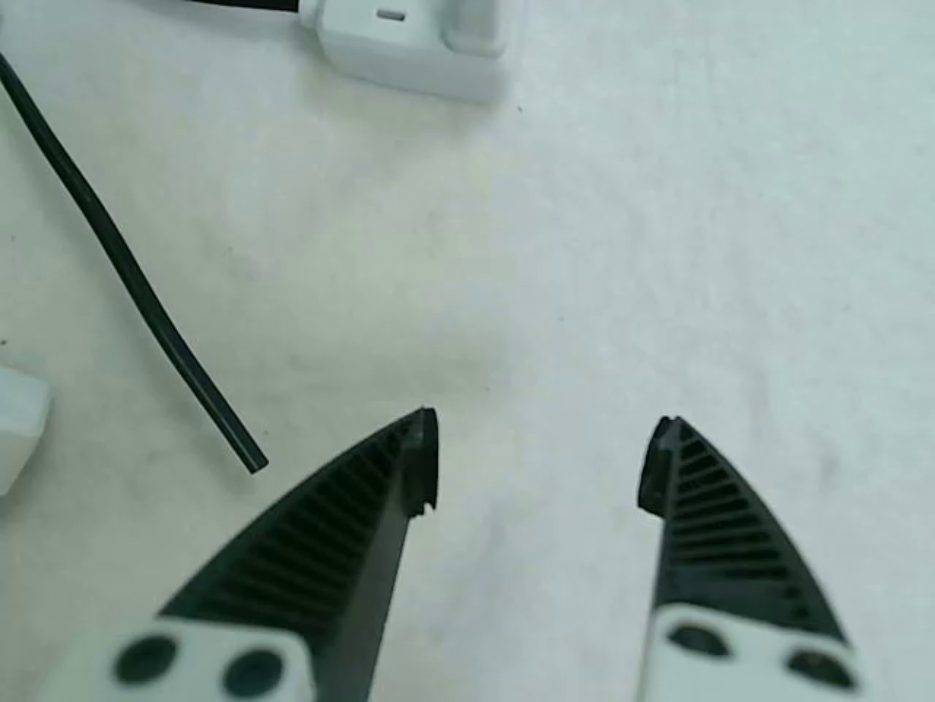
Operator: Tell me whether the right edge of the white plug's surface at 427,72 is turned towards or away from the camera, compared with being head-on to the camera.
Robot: towards
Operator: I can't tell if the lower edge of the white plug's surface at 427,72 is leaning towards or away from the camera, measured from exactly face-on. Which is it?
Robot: away
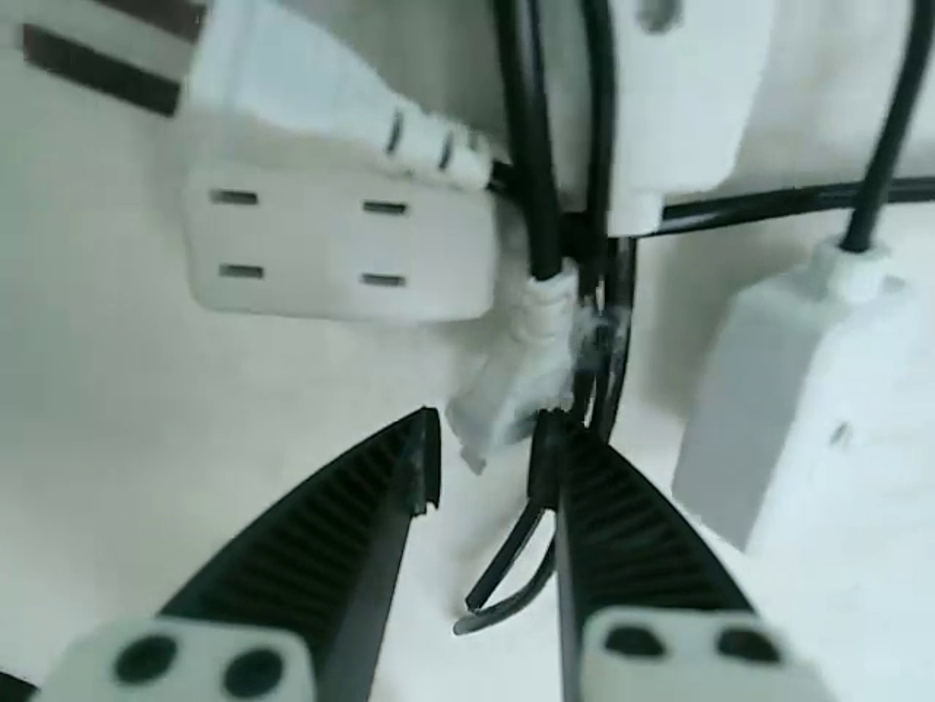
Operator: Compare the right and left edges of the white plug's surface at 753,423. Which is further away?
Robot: left
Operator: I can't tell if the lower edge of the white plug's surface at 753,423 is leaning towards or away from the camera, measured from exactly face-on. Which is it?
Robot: away
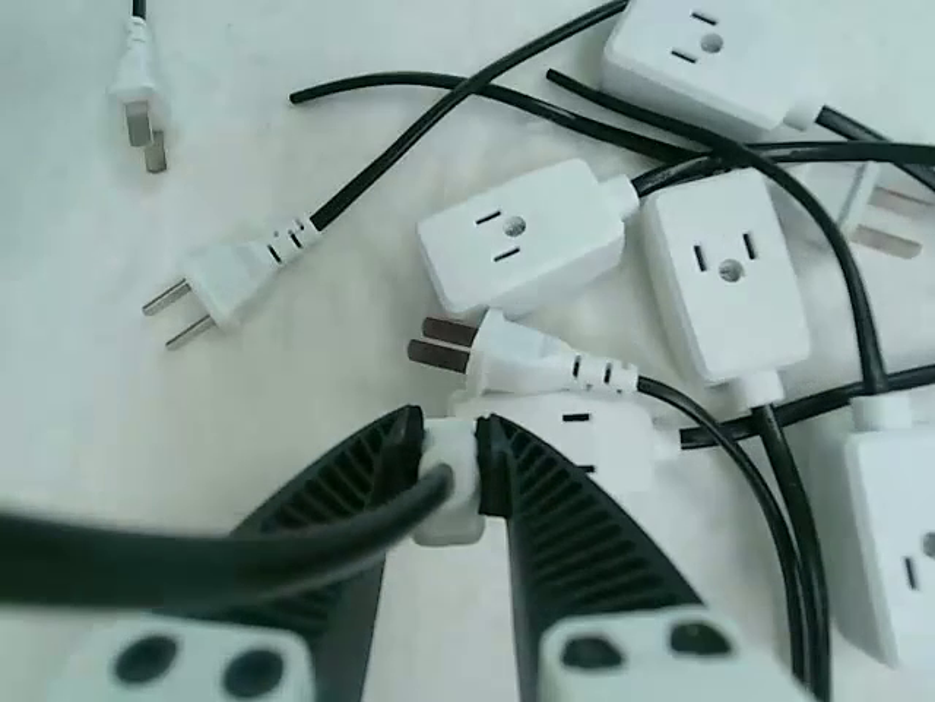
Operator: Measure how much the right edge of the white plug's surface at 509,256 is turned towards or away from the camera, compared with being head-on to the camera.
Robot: 5 degrees towards
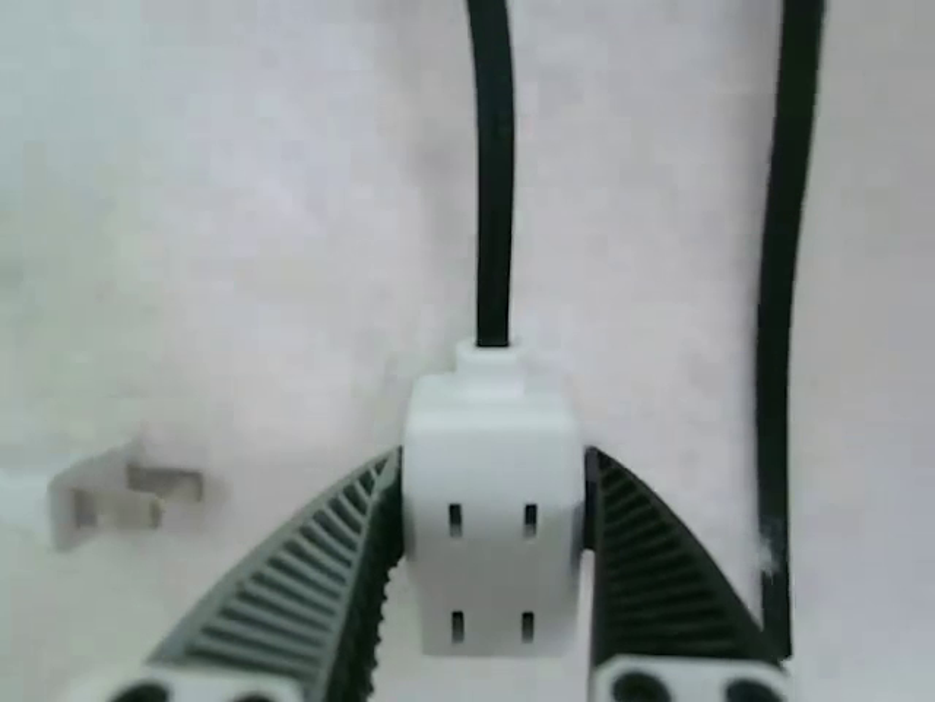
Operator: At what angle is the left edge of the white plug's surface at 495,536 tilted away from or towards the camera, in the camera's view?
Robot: 2 degrees away
